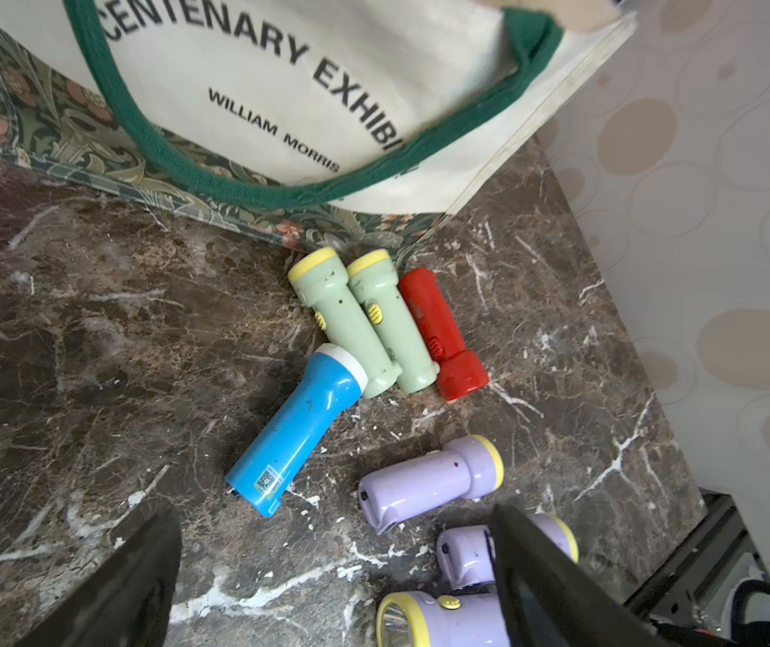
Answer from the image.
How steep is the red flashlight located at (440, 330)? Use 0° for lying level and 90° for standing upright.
6°
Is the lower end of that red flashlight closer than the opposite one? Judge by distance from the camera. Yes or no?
yes
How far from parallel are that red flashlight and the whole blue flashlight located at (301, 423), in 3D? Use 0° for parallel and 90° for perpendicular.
59°
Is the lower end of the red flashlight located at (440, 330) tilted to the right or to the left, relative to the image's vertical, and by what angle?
26° right
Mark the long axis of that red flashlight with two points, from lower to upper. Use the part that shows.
(470, 392) and (411, 271)
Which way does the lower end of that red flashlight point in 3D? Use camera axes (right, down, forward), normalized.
(0.41, 0.88, -0.23)
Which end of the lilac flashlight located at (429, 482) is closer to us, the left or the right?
left
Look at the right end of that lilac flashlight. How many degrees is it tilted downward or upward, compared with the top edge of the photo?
22° up
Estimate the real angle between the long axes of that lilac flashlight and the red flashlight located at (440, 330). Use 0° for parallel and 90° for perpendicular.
83°
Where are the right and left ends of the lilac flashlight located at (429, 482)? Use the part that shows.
(499, 454) and (361, 509)
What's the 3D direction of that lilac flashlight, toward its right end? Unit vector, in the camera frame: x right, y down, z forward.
(0.82, -0.11, 0.56)
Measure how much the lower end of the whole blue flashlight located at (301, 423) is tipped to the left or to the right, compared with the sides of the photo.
36° left
